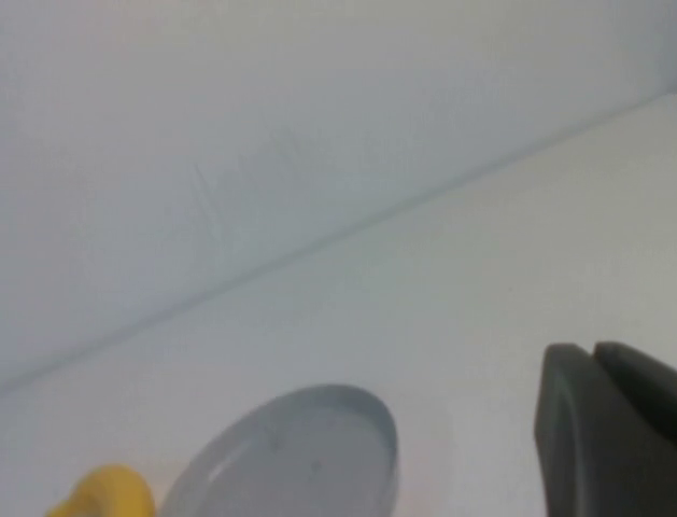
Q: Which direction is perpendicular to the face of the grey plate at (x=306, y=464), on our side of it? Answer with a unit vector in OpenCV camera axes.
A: (-0.39, -0.81, -0.45)
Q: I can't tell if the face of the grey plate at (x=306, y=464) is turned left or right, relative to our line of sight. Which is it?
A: Left.
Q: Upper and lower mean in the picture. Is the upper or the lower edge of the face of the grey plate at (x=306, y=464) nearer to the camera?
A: The lower edge.
